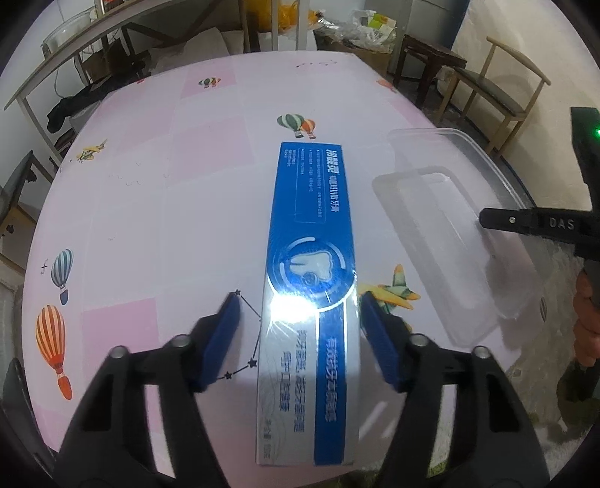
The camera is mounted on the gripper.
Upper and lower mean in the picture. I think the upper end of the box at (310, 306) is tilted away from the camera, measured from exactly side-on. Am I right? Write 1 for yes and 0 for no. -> 1
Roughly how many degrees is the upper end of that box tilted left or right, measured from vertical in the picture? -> 0°
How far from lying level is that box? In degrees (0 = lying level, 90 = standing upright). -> 2°
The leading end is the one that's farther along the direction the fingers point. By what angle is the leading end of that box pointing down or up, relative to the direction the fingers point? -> up by 45°
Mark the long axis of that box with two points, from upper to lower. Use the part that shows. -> (307, 141) and (308, 467)
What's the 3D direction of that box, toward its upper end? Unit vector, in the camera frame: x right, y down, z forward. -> [0.01, -0.88, 0.48]
